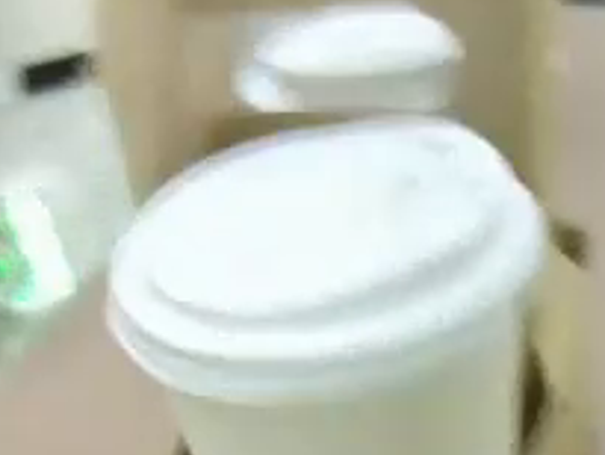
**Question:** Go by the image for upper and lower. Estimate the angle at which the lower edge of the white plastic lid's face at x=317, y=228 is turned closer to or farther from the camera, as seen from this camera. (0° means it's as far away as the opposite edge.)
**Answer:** 53° closer

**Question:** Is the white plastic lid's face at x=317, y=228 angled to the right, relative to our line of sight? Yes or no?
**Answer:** No

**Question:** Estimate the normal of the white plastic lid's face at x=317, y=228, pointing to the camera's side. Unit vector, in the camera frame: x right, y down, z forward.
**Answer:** [-0.23, -0.78, -0.58]

